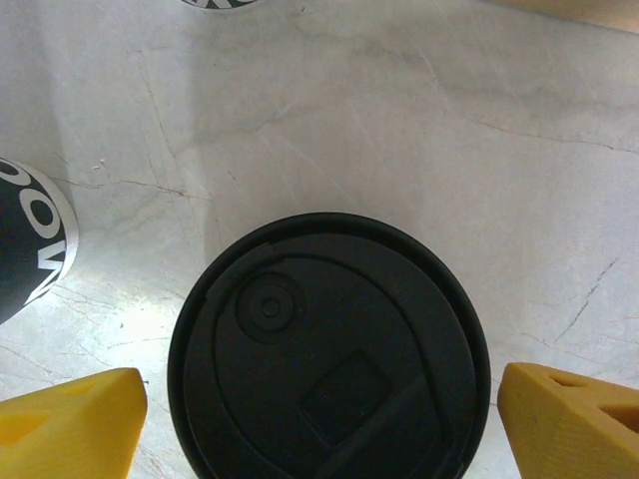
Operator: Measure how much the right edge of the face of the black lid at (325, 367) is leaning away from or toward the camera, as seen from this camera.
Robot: Toward by 3 deg
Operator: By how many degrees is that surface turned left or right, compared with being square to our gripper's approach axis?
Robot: Left by 4 deg
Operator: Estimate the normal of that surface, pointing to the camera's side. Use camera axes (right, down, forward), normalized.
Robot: x=-0.06, y=-0.20, z=-0.98
